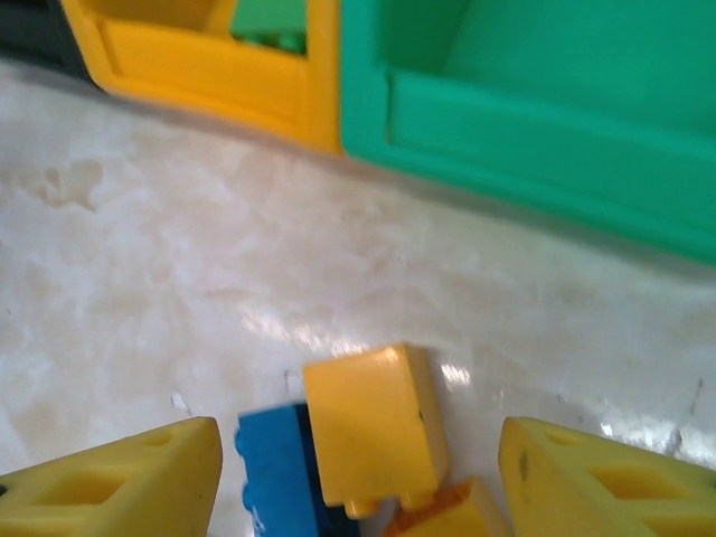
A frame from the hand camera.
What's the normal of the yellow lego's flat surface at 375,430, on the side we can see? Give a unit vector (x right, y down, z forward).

[-0.31, -0.21, -0.93]

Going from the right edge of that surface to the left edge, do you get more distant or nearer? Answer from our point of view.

more distant

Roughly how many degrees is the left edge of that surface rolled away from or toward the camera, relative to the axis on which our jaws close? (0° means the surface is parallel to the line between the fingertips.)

18 degrees away from the camera

